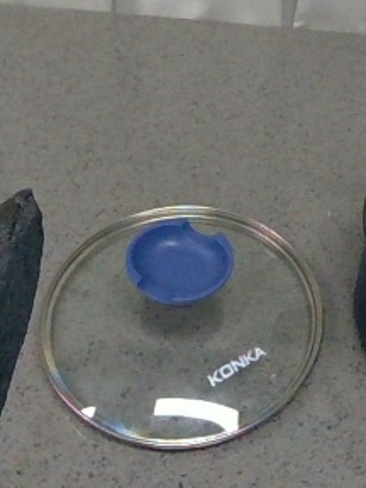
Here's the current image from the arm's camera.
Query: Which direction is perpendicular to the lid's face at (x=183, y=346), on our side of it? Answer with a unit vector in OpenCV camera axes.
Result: [-0.01, -0.69, -0.72]
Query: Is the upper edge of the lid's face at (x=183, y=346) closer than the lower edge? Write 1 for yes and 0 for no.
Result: 0
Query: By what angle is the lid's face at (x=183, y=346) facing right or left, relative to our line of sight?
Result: left by 1 deg
